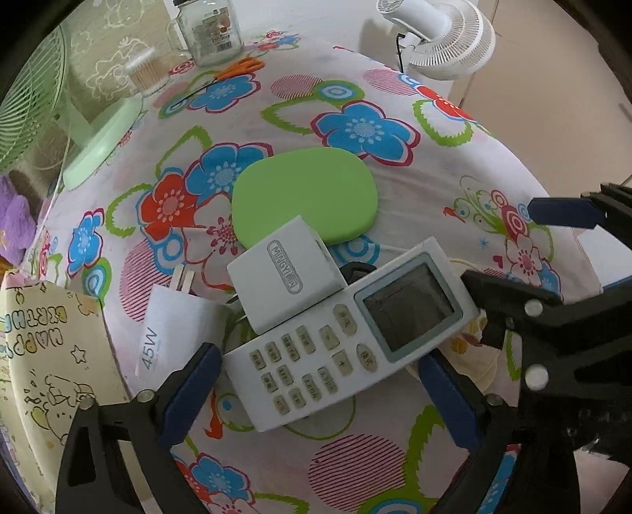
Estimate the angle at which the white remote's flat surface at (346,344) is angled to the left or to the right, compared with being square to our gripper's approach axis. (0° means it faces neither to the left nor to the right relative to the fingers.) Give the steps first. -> Normal (right, down, forward): [-0.17, -0.27, -0.95]
Fingers: [0.00, -0.19, 0.98]
Result: 11° to the left.
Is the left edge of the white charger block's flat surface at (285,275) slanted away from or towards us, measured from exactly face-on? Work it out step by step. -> Normal (right, down, forward): [-0.18, -0.27, -0.94]
Result: Away from us.
